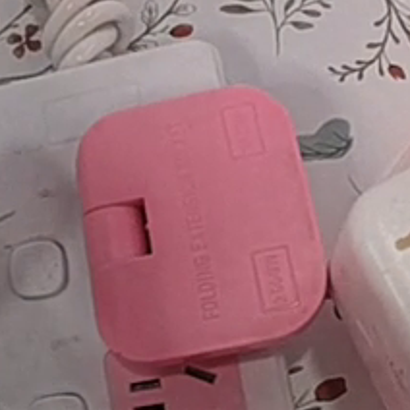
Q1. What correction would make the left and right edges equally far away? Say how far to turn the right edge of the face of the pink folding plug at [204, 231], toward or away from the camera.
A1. Turn it away from the camera by 9°.

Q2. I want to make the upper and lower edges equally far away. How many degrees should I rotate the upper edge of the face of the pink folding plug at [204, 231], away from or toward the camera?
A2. Turn it toward the camera by 16°.

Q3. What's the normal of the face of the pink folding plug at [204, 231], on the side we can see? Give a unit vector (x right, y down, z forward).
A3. [-0.14, -0.31, -0.94]

